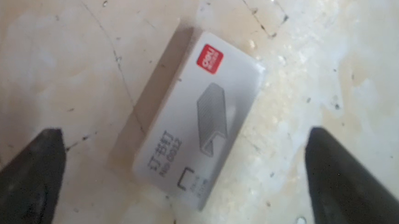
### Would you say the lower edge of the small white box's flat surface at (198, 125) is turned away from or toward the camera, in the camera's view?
Away

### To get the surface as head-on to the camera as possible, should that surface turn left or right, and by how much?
Turn it left by 9 degrees

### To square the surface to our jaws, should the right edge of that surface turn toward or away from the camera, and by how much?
Turn it toward the camera by 5 degrees

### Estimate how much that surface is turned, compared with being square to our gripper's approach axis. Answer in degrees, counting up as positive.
34

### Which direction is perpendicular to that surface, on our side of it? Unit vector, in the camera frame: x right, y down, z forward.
x=0.15, y=0.27, z=-0.95

